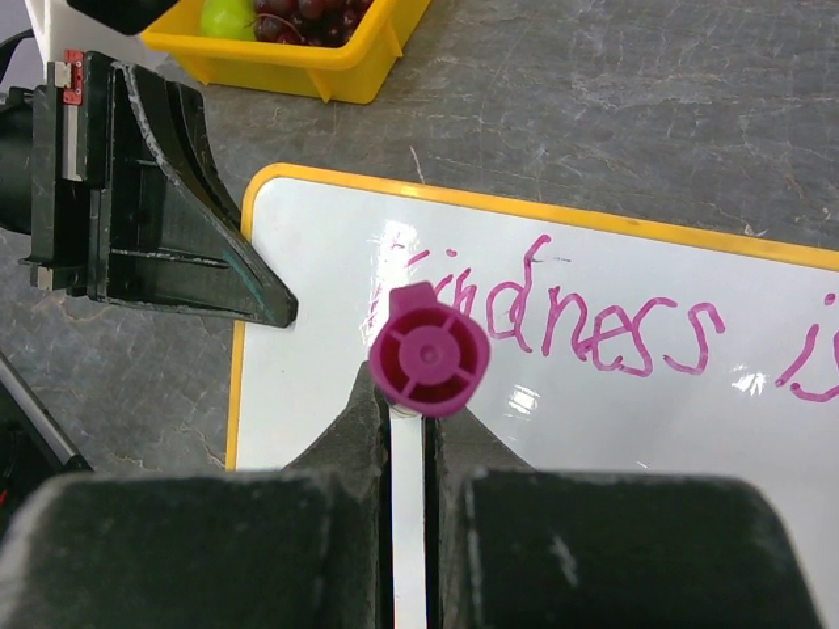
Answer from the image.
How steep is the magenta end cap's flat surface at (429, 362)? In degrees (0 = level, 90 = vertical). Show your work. Normal (right, down, forward): x=-0.03, y=0.20, z=-0.98
Up: x=-0.26, y=-0.40, z=-0.88
Result: 38 degrees
